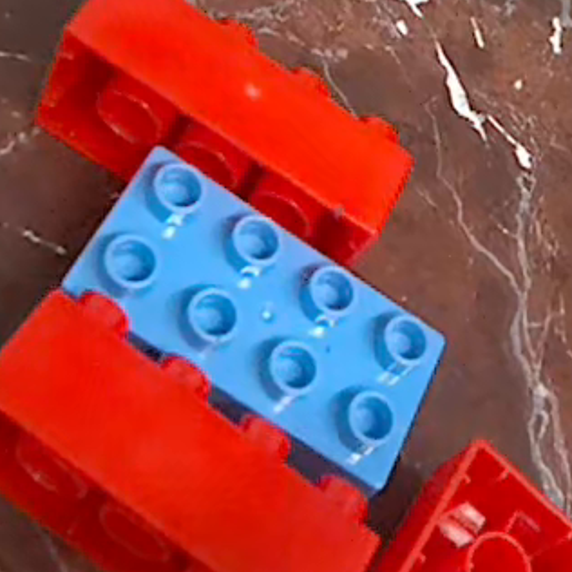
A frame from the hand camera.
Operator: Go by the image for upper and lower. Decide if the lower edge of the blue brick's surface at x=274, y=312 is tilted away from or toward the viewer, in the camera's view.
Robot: toward the viewer
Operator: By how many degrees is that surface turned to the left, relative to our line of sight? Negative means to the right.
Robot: -21
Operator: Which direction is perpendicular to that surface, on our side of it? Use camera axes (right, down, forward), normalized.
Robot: x=0.34, y=-0.39, z=-0.85
